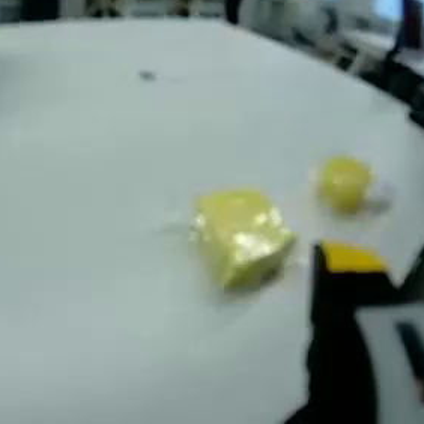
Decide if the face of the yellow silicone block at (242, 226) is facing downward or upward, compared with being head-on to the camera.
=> Upward
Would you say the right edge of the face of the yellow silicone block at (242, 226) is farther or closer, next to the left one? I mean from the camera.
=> Farther
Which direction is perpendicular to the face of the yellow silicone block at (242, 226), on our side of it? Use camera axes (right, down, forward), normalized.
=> [0.26, -0.64, -0.72]
